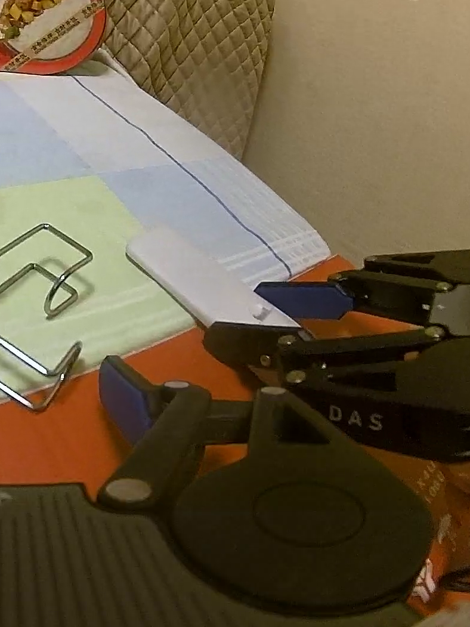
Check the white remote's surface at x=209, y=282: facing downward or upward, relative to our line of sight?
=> up
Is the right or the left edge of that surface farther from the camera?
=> right
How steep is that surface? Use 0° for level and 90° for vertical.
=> 11 degrees
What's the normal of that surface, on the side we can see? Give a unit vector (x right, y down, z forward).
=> [0.26, -0.65, -0.71]
